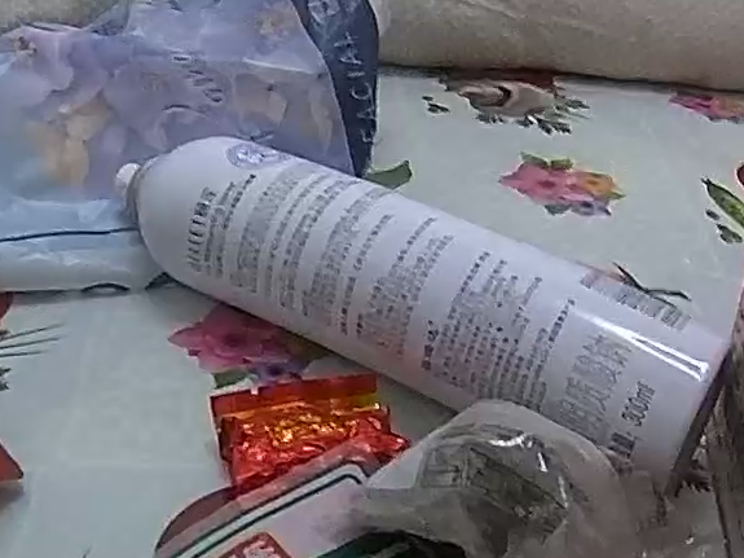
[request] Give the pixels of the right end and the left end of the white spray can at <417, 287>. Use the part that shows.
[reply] <704, 420> and <118, 179>
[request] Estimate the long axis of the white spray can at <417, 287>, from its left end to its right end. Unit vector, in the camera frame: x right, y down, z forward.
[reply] (0.83, 0.33, -0.45)
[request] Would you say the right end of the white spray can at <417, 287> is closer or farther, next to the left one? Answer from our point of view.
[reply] closer
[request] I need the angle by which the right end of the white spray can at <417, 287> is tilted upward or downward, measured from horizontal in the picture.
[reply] downward by 22 deg
